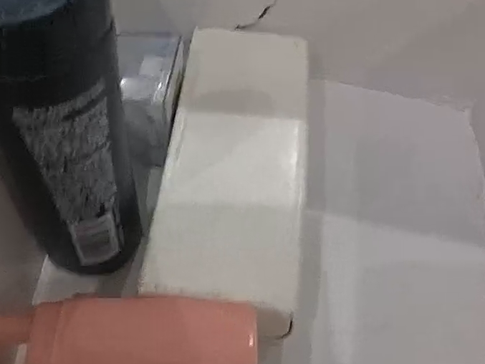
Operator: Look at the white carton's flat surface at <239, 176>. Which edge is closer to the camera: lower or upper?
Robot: the lower edge
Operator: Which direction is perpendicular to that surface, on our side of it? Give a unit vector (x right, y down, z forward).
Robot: [0.11, -0.58, -0.81]
